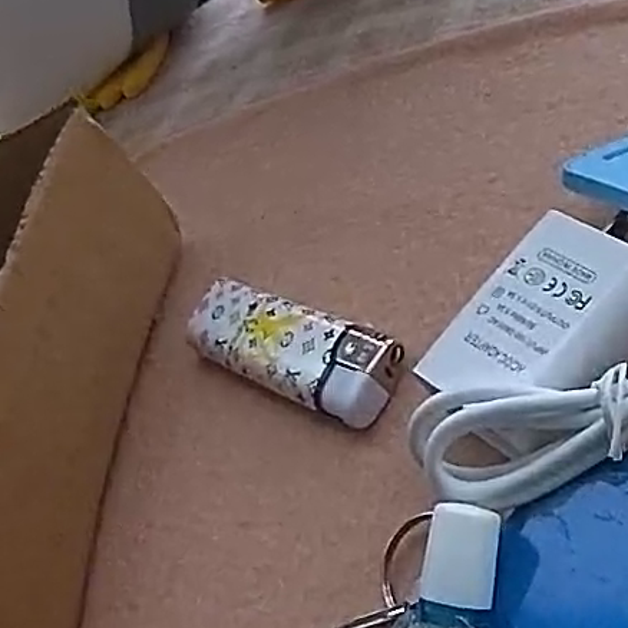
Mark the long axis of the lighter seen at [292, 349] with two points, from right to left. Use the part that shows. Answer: [391, 392] and [195, 305]
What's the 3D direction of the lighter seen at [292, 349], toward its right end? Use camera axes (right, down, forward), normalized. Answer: (0.61, 0.23, -0.75)
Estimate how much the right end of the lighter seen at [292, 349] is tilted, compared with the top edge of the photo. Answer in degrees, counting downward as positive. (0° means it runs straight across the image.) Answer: 24
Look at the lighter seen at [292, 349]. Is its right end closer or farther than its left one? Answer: Closer.
